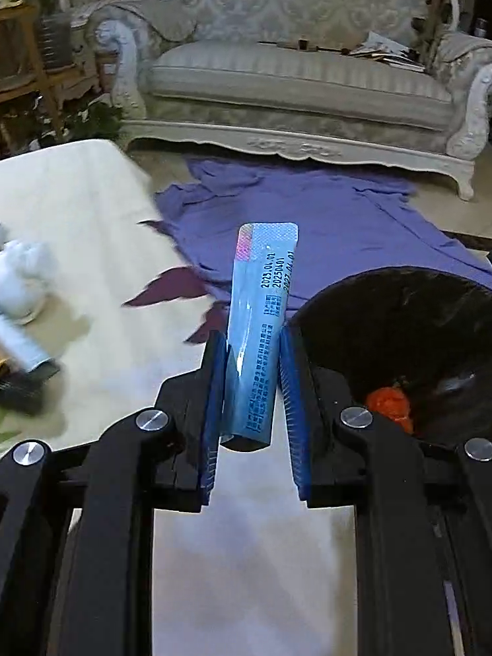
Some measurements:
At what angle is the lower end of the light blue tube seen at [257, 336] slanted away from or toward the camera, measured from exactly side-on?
toward the camera by 31 degrees
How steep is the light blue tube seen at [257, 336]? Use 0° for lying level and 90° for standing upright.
11 degrees
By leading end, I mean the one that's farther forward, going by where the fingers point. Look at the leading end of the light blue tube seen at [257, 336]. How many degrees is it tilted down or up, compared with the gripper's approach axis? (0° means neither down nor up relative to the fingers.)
up by 33 degrees
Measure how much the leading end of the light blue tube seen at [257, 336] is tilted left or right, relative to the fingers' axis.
right by 7 degrees
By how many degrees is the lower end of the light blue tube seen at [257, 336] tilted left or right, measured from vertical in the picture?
left by 6 degrees
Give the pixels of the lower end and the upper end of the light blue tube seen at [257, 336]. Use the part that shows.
[244, 451] and [269, 220]
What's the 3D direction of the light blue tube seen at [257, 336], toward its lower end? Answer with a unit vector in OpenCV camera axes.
[-0.11, 0.87, -0.49]
